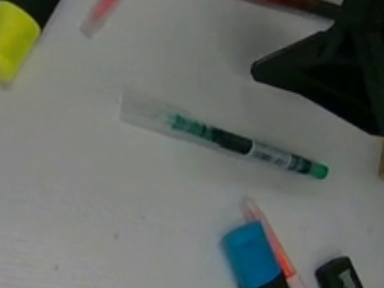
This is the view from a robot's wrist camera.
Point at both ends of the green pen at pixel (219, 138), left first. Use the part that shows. (119, 105) and (327, 174)
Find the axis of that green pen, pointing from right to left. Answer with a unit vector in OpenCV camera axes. [-0.83, -0.29, -0.47]
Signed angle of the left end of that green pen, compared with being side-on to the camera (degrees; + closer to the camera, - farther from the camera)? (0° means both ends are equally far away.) 30
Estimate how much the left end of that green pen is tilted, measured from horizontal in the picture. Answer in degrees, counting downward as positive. -18
